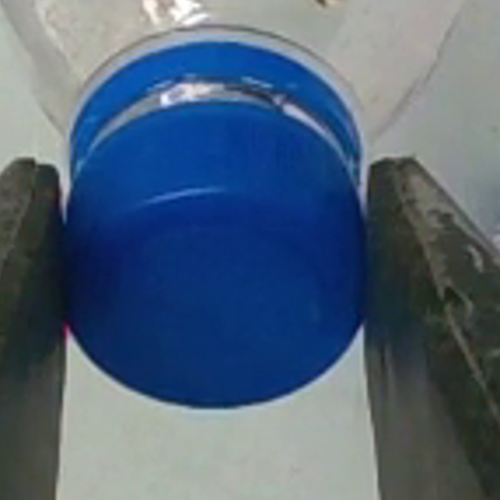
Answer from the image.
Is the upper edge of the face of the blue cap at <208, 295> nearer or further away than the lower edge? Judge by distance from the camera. Nearer
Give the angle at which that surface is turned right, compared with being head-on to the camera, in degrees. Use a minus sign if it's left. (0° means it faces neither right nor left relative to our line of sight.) 1
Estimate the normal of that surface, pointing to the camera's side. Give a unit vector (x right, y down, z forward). (0.03, 0.59, -0.81)
